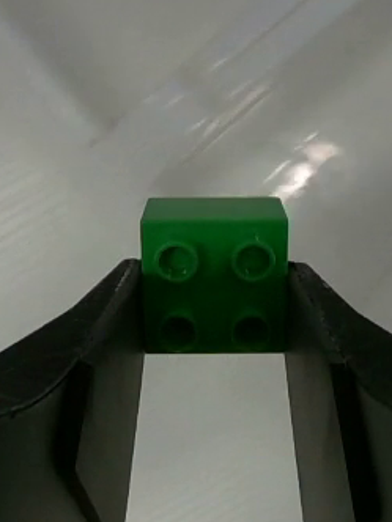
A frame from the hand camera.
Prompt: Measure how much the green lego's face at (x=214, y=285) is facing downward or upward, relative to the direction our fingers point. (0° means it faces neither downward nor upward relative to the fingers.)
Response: 40° up.

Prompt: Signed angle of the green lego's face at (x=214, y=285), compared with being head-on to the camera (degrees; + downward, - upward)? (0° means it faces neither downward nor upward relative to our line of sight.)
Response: 18

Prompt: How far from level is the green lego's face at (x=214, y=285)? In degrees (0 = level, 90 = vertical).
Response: 11°.

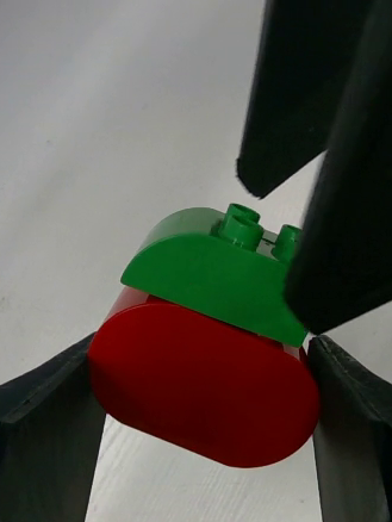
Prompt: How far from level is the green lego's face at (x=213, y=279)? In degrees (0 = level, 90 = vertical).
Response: 33°.

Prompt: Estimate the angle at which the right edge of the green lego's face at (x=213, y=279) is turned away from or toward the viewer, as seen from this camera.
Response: 3° toward.

